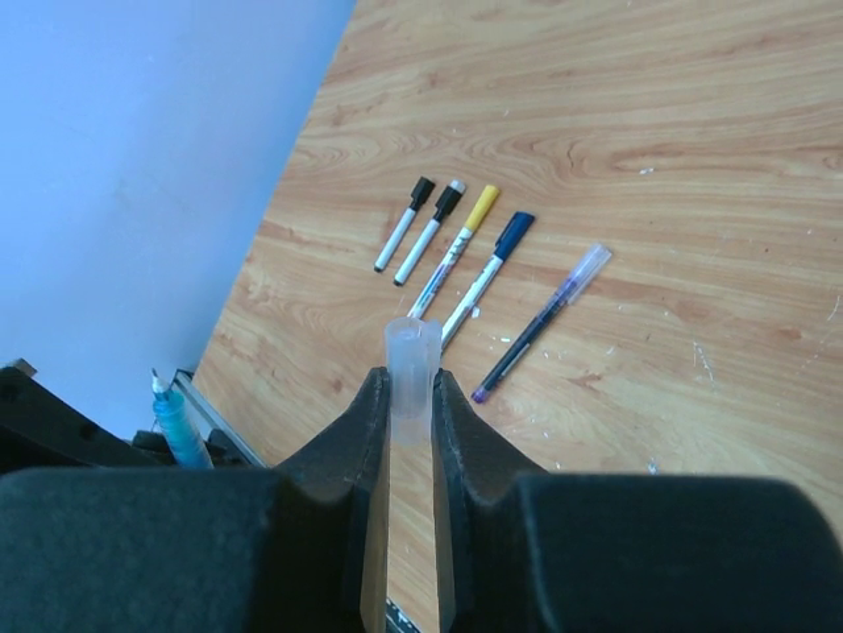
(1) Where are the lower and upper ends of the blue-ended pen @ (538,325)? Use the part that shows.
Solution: (475,400) and (605,247)
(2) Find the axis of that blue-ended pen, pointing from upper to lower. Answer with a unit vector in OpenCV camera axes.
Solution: [-0.60, 0.77, 0.22]
